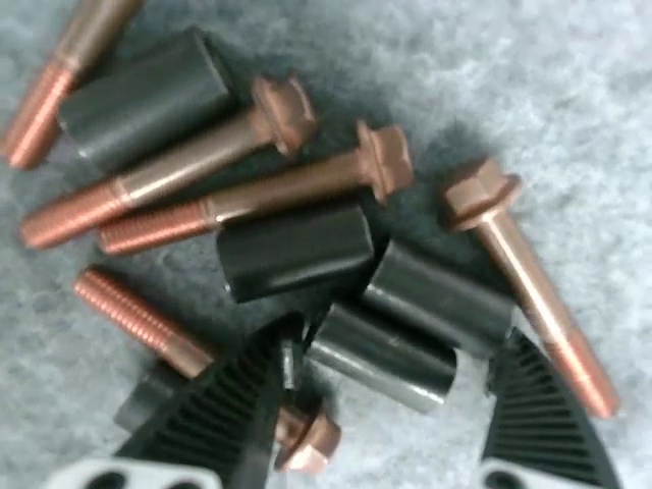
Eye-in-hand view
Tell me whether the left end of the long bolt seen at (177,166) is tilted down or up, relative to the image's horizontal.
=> down
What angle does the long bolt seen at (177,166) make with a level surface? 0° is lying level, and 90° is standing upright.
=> 5°
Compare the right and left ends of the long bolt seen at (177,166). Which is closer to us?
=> right
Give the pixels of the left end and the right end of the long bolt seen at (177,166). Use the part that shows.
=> (23,241) and (309,102)
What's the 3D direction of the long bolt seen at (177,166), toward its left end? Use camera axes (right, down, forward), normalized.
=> (-0.90, 0.39, 0.17)
